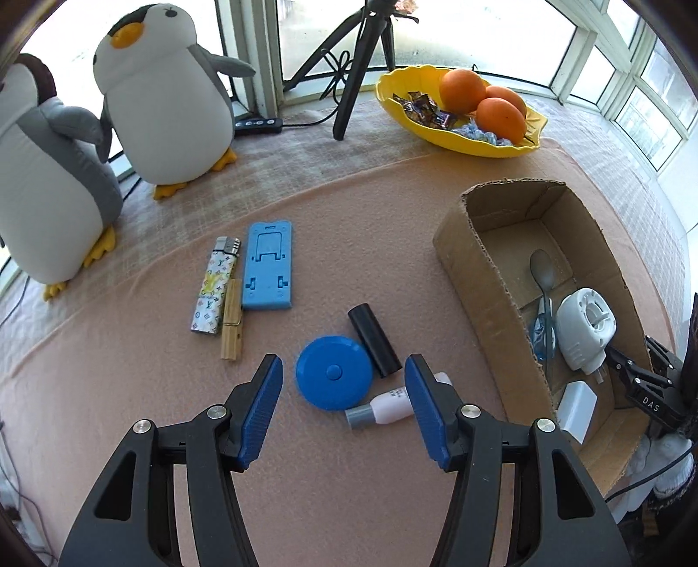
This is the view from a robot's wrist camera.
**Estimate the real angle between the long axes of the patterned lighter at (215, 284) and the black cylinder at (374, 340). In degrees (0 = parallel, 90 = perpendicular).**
33 degrees

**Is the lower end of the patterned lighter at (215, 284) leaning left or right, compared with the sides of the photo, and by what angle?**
15 degrees left

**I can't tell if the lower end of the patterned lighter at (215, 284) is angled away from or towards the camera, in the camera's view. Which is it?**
Towards

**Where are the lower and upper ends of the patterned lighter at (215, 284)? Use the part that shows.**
(203, 334) and (229, 236)

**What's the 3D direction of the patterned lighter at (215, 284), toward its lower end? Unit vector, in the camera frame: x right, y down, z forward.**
[-0.07, 0.91, -0.42]

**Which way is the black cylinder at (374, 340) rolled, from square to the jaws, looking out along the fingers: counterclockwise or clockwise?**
Counterclockwise

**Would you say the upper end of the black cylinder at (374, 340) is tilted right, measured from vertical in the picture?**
No

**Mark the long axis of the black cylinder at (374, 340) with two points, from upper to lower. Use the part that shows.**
(354, 306) and (393, 373)

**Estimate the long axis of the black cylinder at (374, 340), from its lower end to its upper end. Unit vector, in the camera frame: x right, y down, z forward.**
[-0.48, -0.80, 0.35]

